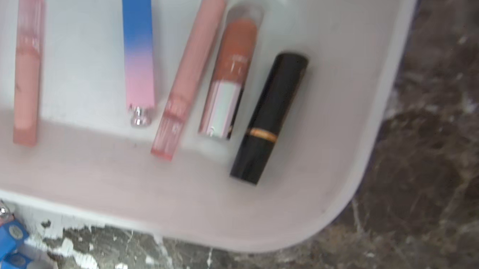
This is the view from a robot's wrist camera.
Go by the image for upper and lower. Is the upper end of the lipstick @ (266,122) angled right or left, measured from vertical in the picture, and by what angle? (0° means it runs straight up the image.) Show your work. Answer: Ends: upper (295,52); lower (243,180)
Result: Right by 22 deg.
